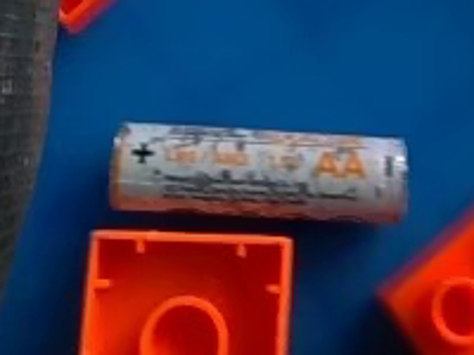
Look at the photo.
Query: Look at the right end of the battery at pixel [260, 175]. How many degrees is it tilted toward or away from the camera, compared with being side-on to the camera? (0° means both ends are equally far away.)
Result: 5° away from the camera
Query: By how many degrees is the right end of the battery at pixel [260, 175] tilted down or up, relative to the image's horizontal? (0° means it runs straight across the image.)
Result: 3° down
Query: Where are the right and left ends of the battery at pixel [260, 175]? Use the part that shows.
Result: [407, 183] and [111, 166]
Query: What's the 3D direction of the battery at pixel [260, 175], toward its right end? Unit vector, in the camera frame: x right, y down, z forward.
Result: x=1.00, y=0.07, z=0.07
